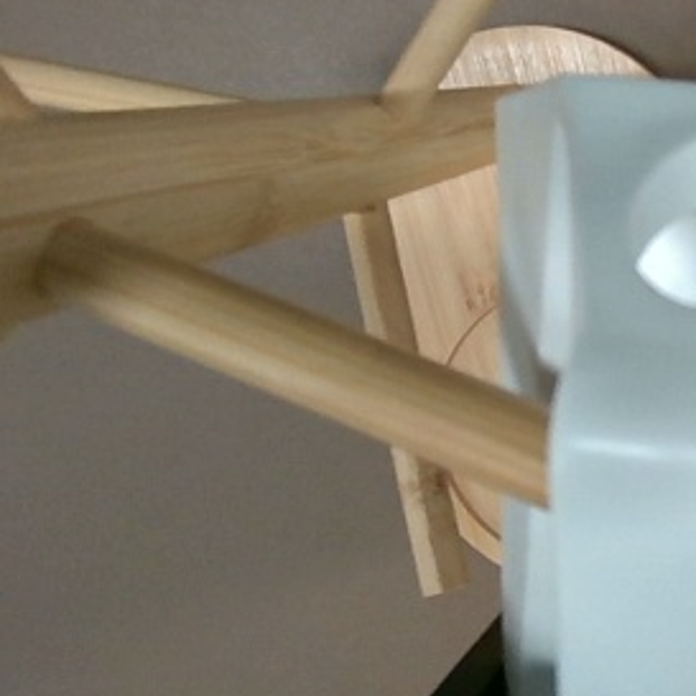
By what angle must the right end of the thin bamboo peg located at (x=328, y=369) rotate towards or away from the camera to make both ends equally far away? turn it 42° away from the camera
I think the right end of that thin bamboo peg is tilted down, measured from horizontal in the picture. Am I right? yes
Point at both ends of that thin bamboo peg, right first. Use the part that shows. (x=559, y=471) and (x=46, y=247)
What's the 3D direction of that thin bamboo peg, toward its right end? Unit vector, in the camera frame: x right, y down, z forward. (0.70, 0.33, -0.63)
